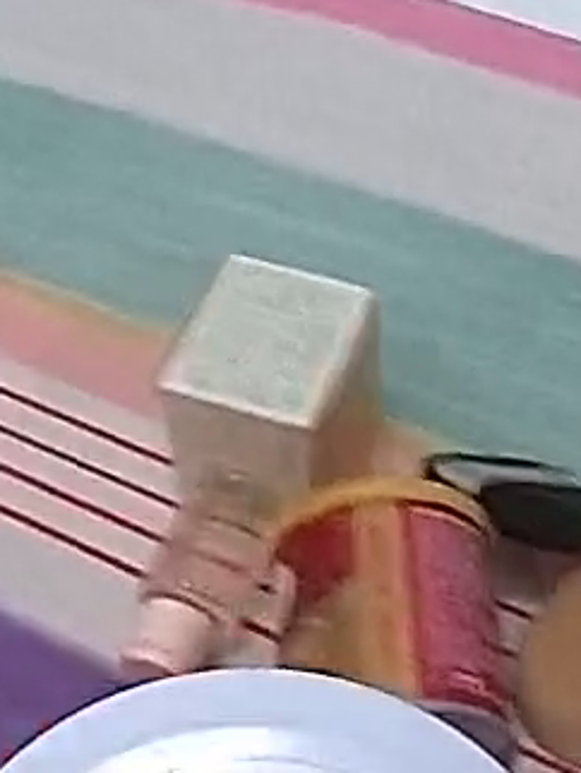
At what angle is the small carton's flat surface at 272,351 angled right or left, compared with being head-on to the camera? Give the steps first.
Normal (right, down, forward): [-0.05, -0.61, -0.79]
Result: 4 degrees left

